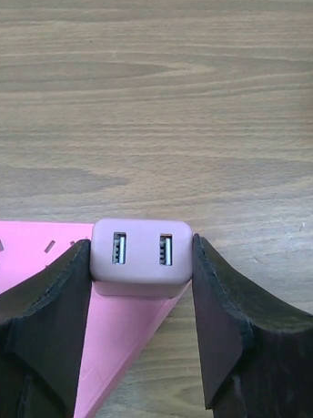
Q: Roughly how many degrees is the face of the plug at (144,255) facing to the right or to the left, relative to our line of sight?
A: 0 degrees
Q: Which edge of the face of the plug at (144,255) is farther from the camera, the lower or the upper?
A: the upper edge
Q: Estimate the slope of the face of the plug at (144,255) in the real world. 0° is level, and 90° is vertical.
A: 8 degrees
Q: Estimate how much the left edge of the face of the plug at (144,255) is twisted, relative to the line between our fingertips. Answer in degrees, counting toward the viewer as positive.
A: 3
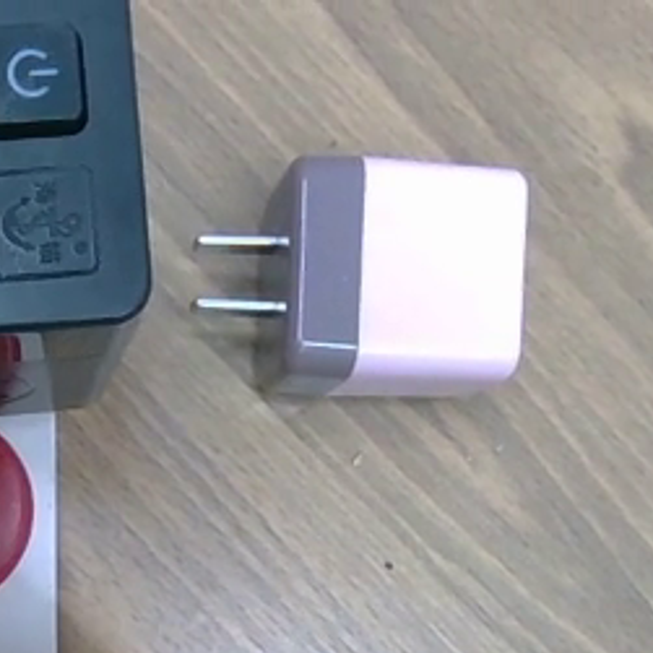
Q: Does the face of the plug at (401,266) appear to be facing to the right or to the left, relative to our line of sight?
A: to the right
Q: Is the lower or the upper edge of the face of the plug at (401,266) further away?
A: the upper edge
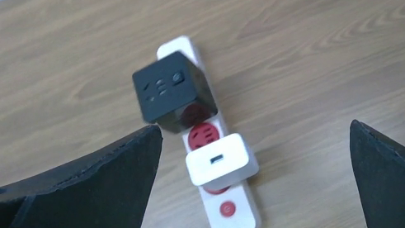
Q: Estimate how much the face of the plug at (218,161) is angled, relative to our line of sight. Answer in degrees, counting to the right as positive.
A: -17
